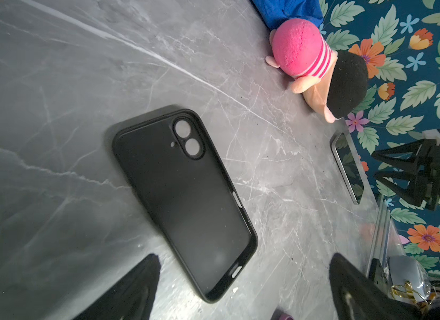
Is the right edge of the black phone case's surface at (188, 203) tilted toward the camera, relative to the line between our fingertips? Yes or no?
No.
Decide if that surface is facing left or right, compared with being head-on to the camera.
Right.
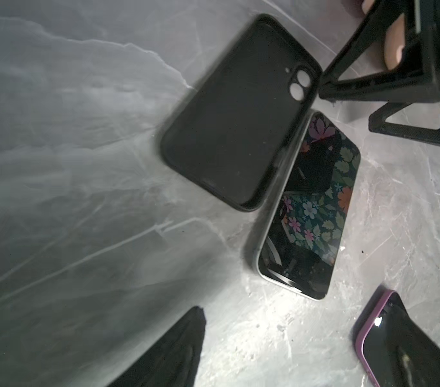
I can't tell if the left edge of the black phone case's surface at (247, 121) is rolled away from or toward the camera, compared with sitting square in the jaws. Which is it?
Toward.
